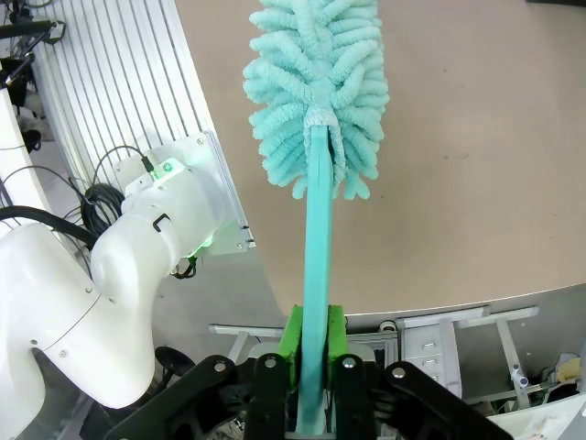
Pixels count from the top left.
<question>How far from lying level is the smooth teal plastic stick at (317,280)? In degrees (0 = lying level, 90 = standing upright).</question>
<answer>34 deg.</answer>
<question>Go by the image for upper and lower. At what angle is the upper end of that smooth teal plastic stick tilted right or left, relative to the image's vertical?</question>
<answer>Right by 3 deg.</answer>
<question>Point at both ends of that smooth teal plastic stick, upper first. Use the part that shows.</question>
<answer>(323,125) and (307,434)</answer>
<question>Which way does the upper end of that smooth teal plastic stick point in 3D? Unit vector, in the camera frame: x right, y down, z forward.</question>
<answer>(0.05, -0.99, 0.10)</answer>
